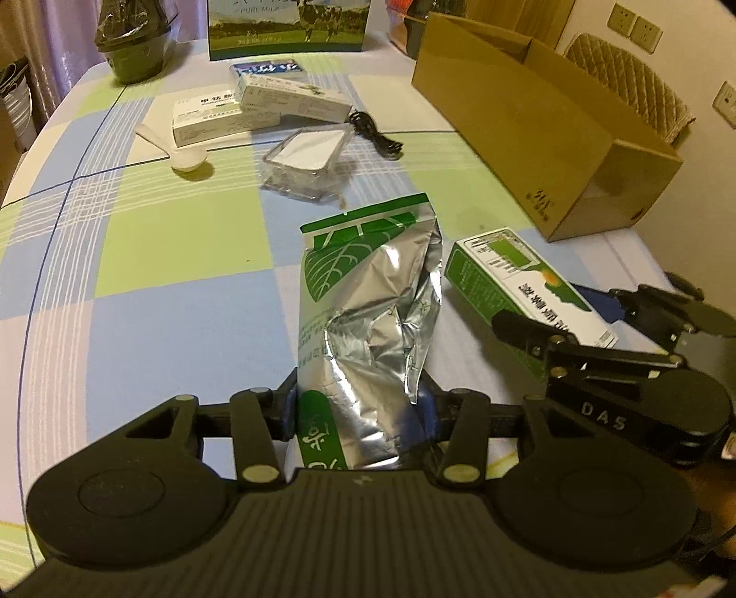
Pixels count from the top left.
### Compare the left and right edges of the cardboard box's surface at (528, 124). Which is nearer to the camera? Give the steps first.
Normal (right, down, forward): x=-0.93, y=0.23, z=-0.28
Result: The right edge

